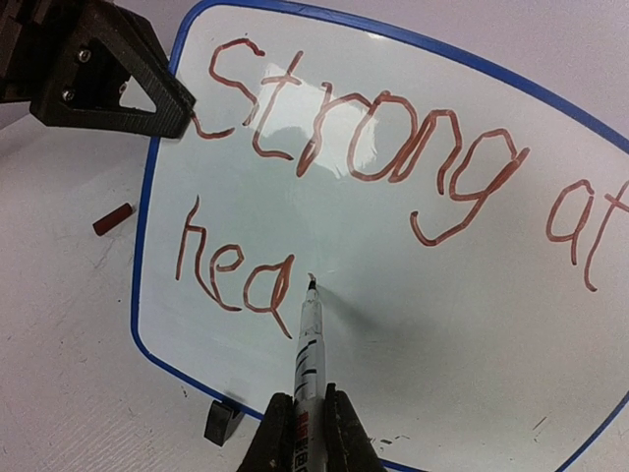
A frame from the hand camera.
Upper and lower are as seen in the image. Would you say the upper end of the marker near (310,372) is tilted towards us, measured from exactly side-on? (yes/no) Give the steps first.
Ends: upper (312,273); lower (308,471)
Axis, lower to upper (right, down, forward): [0.00, -0.40, 0.92]
Result: no
